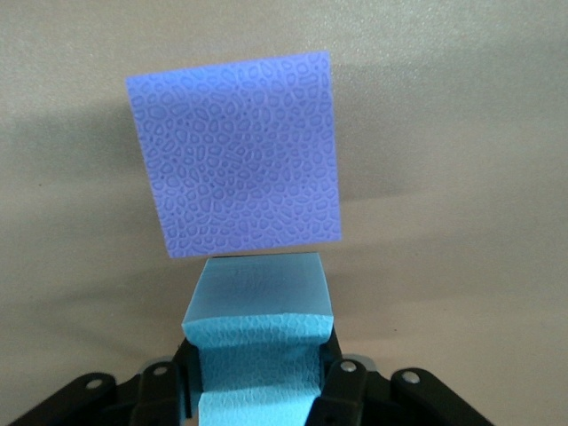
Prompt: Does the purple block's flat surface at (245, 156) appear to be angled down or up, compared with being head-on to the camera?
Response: Down

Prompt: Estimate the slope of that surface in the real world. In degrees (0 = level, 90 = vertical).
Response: 2°

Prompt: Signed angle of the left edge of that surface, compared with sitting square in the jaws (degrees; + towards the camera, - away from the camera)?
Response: -3

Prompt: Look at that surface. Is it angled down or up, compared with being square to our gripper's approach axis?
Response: Down

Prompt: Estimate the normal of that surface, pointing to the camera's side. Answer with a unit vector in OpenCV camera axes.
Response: [-0.04, 0.31, -0.95]

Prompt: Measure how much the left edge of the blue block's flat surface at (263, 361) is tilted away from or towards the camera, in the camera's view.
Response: 4° away from the camera

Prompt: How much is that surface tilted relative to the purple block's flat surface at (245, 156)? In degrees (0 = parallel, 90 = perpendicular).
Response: 6°

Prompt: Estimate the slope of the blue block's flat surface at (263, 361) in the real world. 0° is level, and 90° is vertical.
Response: 7°

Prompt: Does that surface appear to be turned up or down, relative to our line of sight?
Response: Down

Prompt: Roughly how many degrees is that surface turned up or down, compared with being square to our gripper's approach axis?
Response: 7° down

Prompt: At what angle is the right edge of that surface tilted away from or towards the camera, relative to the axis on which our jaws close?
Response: 0°

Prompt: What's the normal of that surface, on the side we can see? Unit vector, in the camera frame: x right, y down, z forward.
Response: [0.00, 0.22, -0.97]

